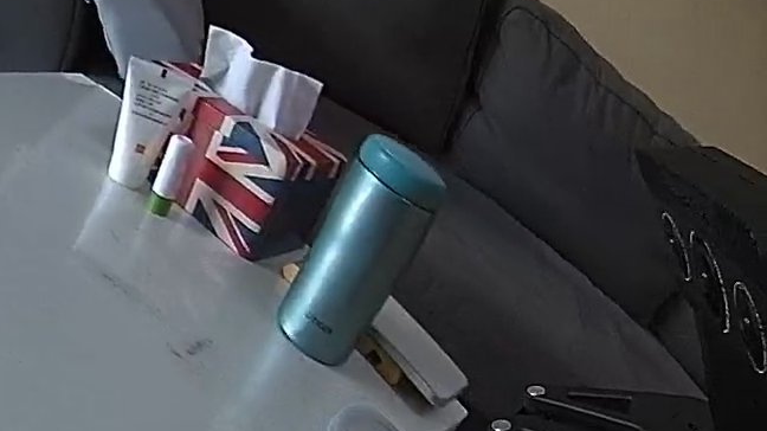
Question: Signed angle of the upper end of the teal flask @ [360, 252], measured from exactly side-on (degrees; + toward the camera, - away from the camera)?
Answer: 20

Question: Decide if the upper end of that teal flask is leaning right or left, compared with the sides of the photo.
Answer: right

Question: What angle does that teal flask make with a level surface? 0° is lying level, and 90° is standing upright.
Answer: 87 deg

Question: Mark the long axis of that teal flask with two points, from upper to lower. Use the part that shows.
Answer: [409, 147] and [304, 355]

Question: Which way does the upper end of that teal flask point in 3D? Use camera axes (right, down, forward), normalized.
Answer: x=0.48, y=-0.83, z=-0.27

